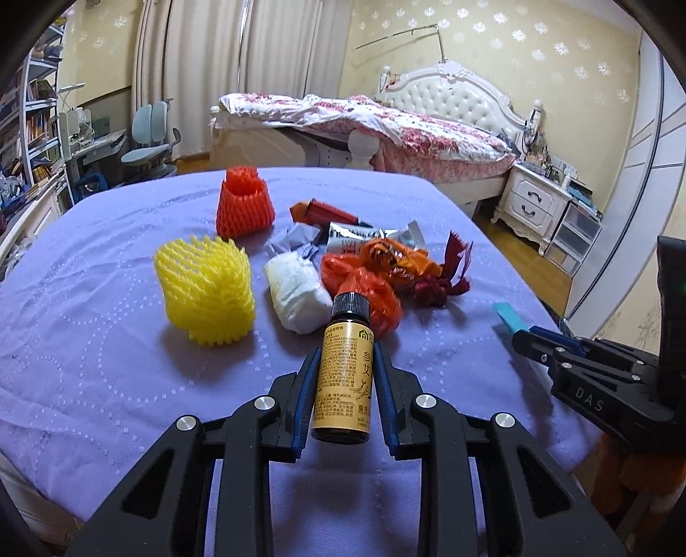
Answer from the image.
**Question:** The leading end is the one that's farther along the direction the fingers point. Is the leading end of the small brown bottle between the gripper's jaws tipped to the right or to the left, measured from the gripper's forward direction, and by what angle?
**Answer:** 7 deg right

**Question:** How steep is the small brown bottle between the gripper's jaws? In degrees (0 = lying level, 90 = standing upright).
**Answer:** 3 deg

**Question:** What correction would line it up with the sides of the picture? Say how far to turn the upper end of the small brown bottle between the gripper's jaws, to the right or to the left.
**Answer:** turn it 6 deg left

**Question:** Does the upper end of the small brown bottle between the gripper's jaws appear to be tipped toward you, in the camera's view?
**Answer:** no

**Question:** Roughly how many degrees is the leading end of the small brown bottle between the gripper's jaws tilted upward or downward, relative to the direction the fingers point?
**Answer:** 31 deg up

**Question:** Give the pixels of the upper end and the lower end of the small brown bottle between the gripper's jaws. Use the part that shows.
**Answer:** (355, 292) and (338, 443)

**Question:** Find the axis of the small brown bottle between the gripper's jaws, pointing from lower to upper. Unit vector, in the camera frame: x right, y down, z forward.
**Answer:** [0.11, -0.69, 0.72]

